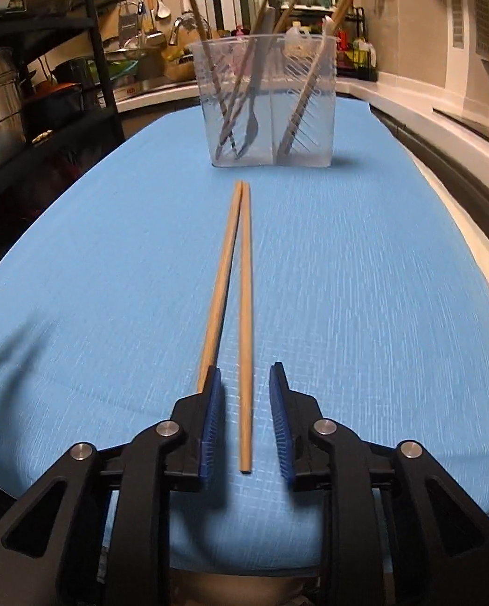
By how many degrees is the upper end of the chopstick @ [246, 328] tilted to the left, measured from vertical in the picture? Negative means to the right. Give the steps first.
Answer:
Ends: upper [245, 182]; lower [245, 472]
Result: 0
